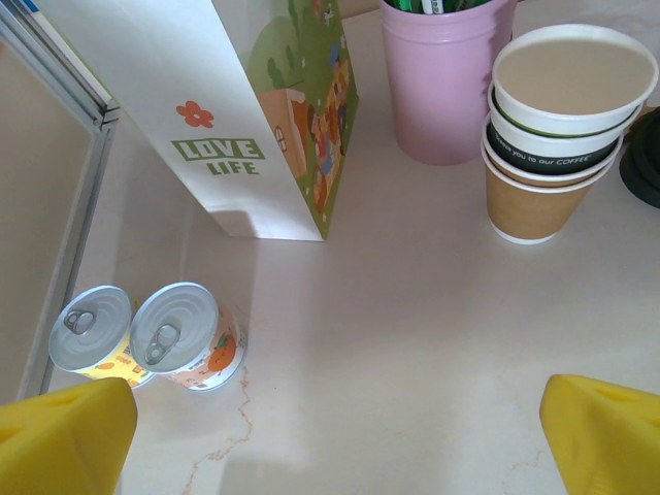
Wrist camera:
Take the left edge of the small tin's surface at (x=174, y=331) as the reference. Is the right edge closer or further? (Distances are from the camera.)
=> closer
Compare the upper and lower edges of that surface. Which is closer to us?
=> lower
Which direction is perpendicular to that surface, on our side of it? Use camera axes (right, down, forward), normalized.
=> (-0.20, -0.50, -0.84)
